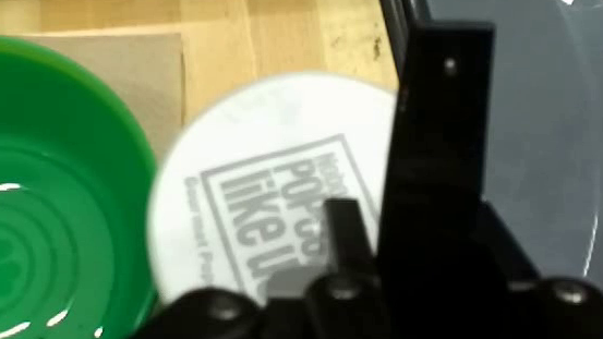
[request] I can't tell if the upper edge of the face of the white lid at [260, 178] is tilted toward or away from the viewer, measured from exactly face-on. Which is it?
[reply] away
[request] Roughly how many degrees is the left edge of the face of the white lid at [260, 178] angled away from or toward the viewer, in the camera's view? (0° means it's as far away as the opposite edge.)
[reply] 6° toward
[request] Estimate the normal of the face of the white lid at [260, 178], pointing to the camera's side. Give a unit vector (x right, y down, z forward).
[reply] [0.15, -0.35, -0.93]
